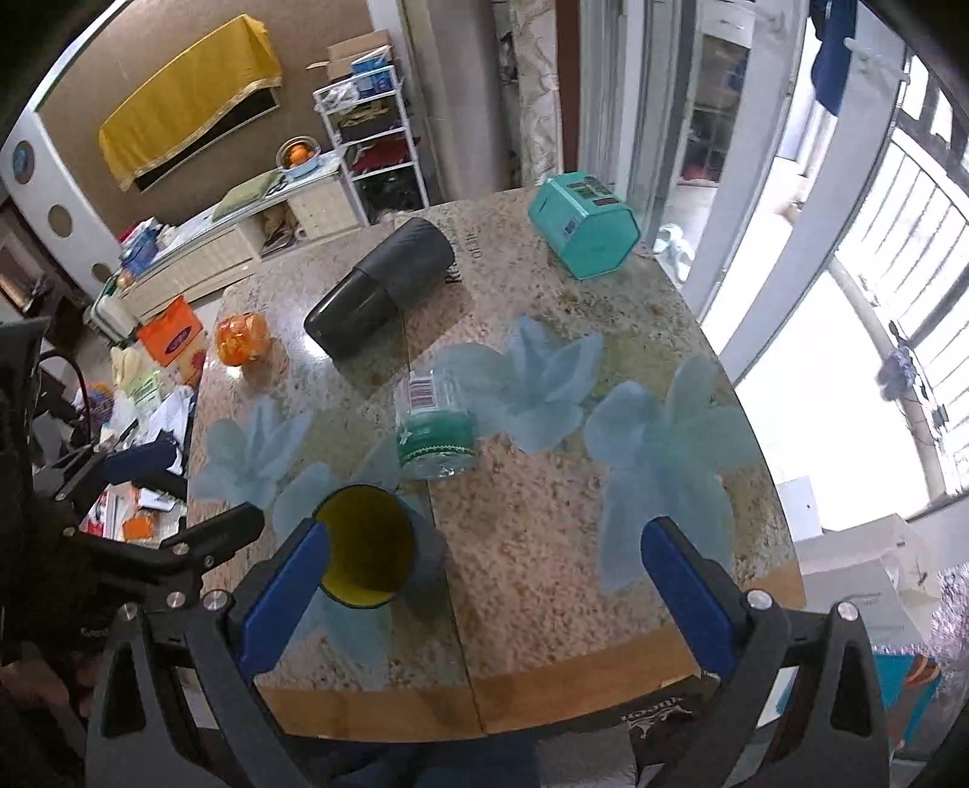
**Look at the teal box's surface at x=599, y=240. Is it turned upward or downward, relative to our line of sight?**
Down

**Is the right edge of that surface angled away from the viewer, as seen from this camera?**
Yep

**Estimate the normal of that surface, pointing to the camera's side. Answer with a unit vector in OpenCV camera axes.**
[0.38, 0.80, -0.47]

